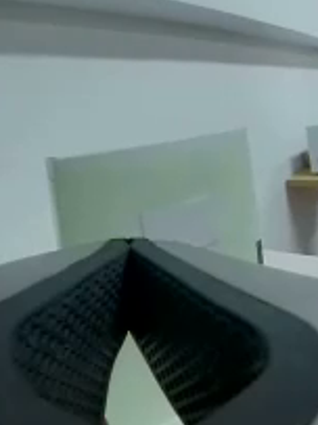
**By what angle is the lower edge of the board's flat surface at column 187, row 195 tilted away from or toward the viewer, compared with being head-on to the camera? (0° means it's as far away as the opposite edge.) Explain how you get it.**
Normal (right, down, forward): [0.54, 0.13, -0.83]
Result: Away from the viewer by 6 degrees.

